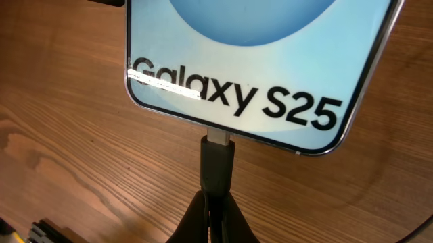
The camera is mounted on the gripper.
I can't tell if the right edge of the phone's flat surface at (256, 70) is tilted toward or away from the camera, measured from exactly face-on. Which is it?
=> toward the camera
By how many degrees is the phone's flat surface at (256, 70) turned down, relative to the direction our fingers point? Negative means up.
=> -7
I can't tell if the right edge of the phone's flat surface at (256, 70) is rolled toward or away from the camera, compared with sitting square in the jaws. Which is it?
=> toward the camera
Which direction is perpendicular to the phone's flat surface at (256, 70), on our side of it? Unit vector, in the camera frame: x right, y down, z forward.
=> x=-0.33, y=0.28, z=-0.90
